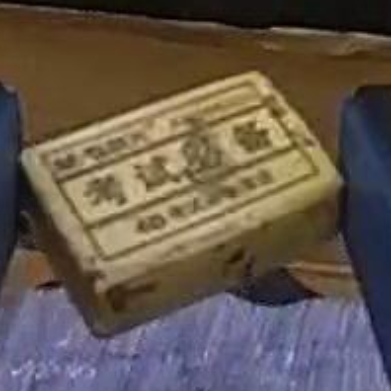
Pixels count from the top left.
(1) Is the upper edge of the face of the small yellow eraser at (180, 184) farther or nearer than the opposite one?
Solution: Farther.
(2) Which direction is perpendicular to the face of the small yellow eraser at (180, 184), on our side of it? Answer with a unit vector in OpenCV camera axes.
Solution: (0.03, -0.64, -0.77)
